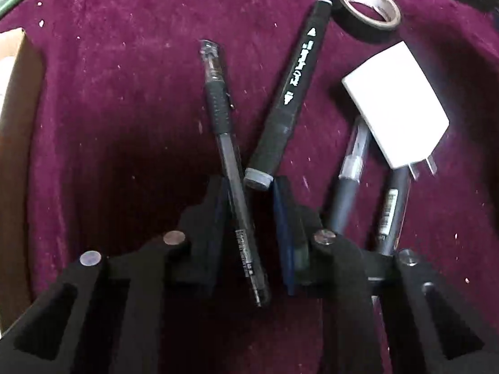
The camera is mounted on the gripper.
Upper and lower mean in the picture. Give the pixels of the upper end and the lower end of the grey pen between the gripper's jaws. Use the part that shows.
<208, 38> and <262, 305>
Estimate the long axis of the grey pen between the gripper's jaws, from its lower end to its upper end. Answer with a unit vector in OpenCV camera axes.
(-0.21, -0.95, 0.22)
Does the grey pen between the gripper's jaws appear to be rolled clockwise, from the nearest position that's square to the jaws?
Nope.
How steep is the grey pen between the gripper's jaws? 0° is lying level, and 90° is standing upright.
1°.
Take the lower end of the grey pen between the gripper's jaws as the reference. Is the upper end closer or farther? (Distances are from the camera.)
Farther.
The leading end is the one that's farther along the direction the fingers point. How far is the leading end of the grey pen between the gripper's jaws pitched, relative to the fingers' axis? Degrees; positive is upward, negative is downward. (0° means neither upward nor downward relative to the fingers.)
46
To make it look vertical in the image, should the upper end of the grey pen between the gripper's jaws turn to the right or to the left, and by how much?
Turn it to the right by 11°.
